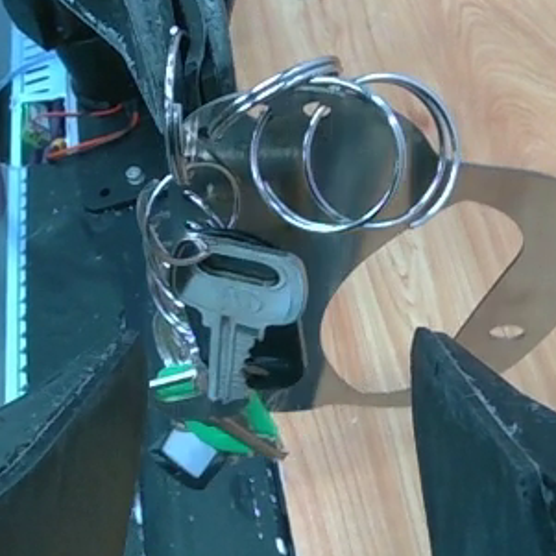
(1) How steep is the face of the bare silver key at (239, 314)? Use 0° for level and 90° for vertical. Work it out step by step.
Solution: Normal (right, down, forward): [-0.10, 0.65, -0.75]
Up: [-0.21, -0.50, -0.84]
Result: 71°
